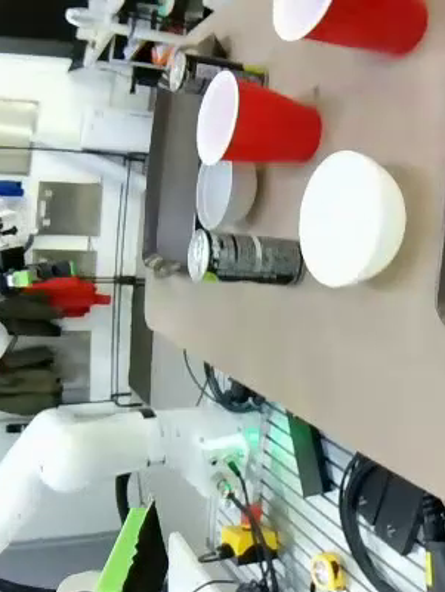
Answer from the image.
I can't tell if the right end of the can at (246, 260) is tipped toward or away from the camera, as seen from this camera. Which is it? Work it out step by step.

Ends: right (304, 265); left (188, 255)
Axis, left to right (right, down, forward): (0.91, 0.05, 0.40)
Result: Away from the camera

